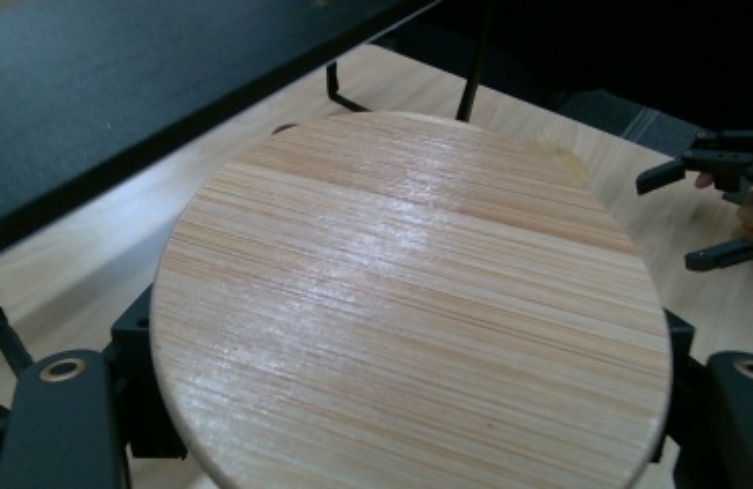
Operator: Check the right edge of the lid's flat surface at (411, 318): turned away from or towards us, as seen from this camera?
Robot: away
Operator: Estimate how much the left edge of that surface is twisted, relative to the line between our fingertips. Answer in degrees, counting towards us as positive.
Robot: 0
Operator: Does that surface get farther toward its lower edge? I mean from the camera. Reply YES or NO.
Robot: NO
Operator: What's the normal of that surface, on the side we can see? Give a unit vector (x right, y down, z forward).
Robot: (0.07, -0.60, -0.80)
